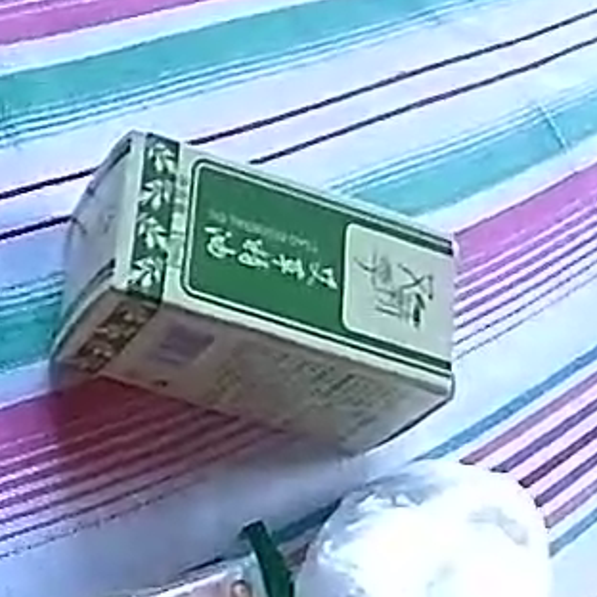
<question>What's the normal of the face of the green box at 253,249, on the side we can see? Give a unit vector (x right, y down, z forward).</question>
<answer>[0.49, -0.41, -0.77]</answer>
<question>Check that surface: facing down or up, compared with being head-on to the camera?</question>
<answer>Up</answer>
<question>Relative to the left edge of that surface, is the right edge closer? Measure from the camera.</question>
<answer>Nope</answer>
